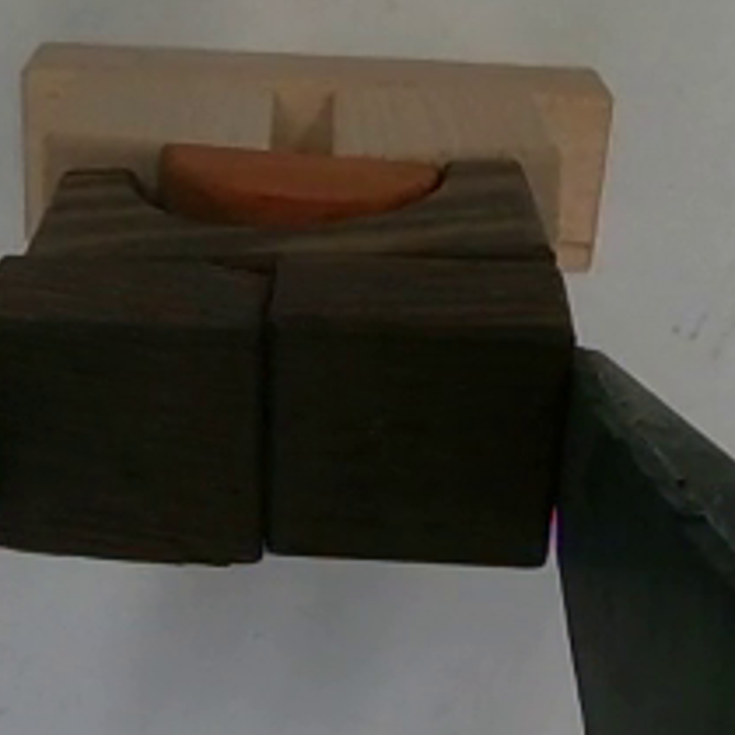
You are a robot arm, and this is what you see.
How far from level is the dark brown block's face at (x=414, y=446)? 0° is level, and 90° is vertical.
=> 4 degrees
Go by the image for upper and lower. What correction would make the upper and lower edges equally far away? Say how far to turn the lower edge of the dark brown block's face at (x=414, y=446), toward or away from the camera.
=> turn it 30 degrees toward the camera
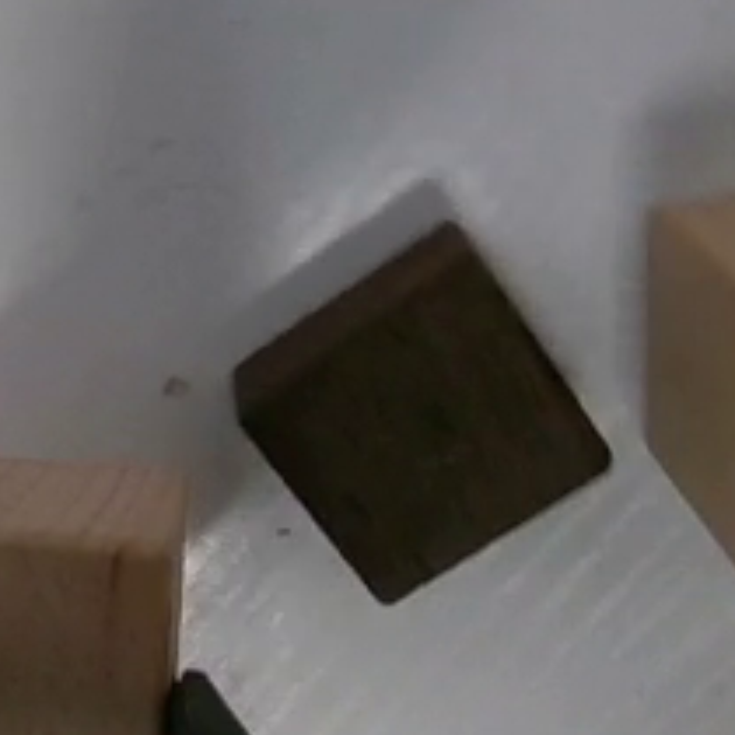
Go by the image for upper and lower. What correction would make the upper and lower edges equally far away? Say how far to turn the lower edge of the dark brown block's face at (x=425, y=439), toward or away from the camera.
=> turn it 25 degrees toward the camera
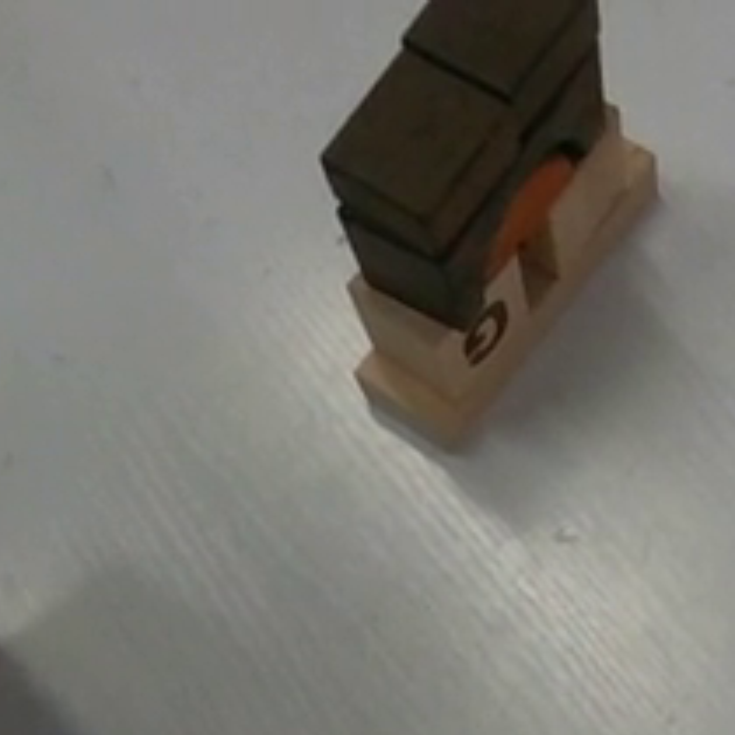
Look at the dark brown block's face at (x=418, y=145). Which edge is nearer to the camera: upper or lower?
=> lower
